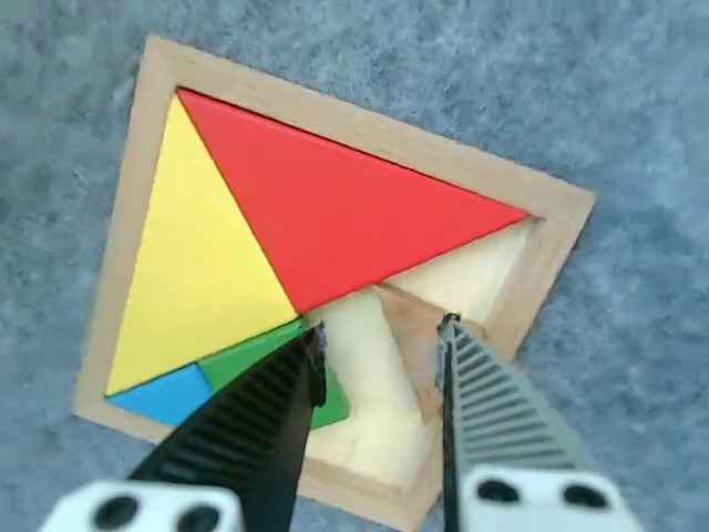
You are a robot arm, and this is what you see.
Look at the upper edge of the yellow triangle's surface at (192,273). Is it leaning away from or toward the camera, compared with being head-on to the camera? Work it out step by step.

Normal (right, down, forward): x=-0.12, y=0.29, z=-0.95
Result: toward the camera

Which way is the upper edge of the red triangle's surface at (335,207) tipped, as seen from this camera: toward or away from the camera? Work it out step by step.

Normal (right, down, forward): x=-0.11, y=0.28, z=-0.95
Result: toward the camera

